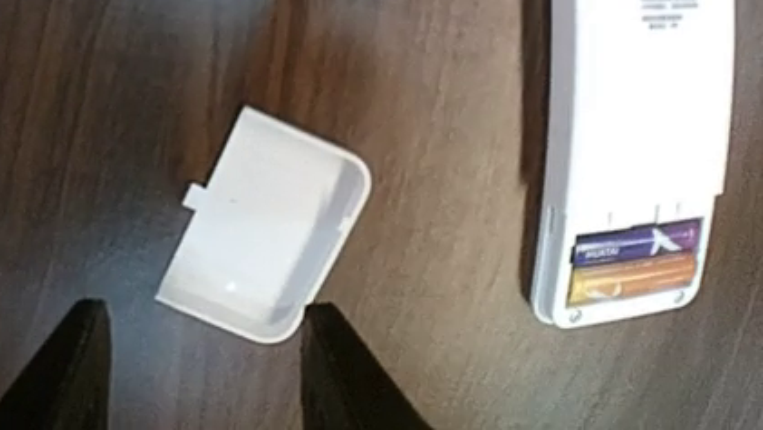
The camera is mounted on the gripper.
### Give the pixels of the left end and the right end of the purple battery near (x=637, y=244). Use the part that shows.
(x=572, y=253) and (x=701, y=233)

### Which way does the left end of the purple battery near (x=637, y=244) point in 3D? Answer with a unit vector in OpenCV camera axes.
(-0.98, 0.02, -0.18)

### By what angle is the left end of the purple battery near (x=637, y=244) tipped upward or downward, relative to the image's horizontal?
downward by 9°

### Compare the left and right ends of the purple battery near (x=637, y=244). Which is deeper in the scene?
the right end

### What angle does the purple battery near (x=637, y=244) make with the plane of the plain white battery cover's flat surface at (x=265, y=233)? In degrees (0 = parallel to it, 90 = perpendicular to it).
10°

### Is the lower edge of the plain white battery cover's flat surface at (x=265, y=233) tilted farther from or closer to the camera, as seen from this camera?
farther from the camera

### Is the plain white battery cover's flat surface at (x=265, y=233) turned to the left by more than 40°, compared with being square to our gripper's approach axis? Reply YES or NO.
NO

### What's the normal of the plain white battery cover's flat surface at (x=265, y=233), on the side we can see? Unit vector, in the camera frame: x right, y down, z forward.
(0.01, 0.29, -0.96)

